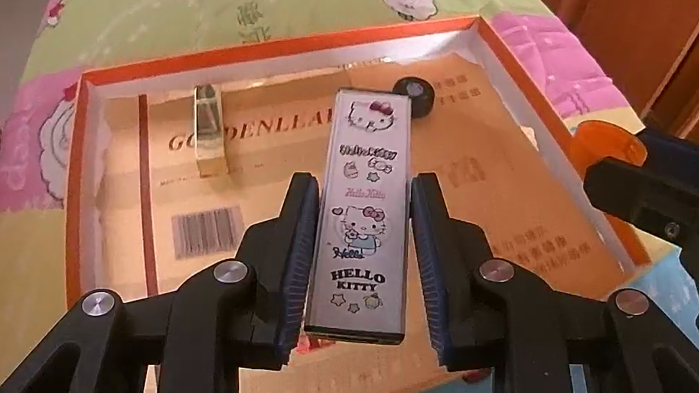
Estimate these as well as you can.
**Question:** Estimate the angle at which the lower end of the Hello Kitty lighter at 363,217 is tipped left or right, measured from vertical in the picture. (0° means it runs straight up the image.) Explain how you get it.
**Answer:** Ends: lower 355,342; upper 371,91
Result: 4° left

